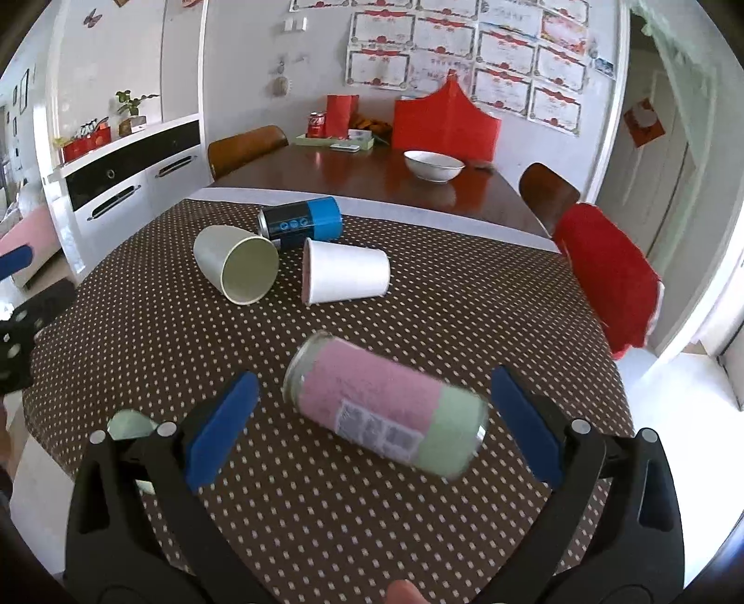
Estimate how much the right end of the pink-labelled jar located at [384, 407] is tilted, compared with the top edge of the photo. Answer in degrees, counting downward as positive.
25

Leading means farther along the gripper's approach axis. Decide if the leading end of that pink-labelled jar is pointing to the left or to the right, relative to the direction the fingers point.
To the left

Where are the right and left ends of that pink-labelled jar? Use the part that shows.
[480, 446] and [292, 358]

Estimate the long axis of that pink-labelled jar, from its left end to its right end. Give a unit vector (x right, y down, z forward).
x=0.88, y=0.37, z=-0.29

